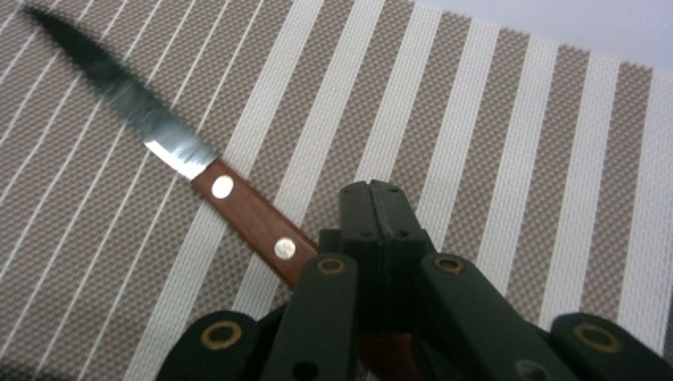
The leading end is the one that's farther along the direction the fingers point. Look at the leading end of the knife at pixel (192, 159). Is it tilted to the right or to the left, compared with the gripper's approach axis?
to the left
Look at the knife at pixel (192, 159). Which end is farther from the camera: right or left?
the left end
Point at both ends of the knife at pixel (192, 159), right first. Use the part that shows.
(307, 270) and (32, 4)
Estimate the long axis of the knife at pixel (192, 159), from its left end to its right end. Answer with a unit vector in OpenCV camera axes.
x=0.74, y=0.65, z=-0.19
